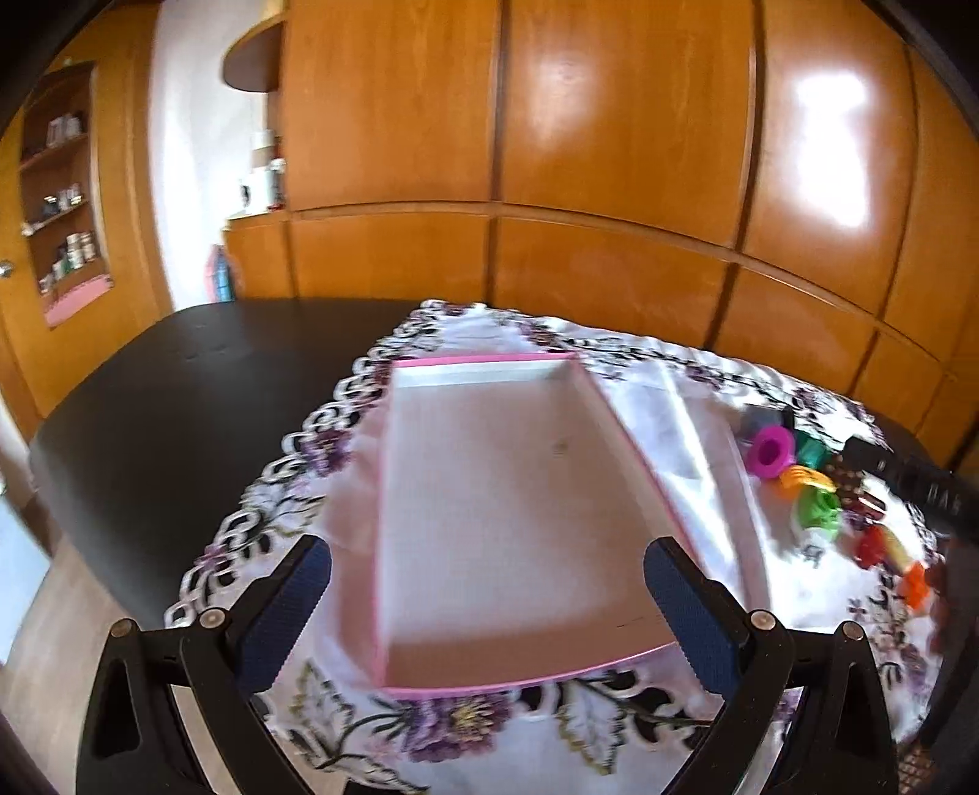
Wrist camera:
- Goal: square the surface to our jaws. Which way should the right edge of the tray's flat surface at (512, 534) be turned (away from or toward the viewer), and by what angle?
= Turn it 2° toward the viewer.
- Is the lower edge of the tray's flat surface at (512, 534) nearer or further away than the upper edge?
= Nearer.
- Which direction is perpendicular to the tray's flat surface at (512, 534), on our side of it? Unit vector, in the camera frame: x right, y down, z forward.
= x=0.05, y=-0.82, z=-0.58
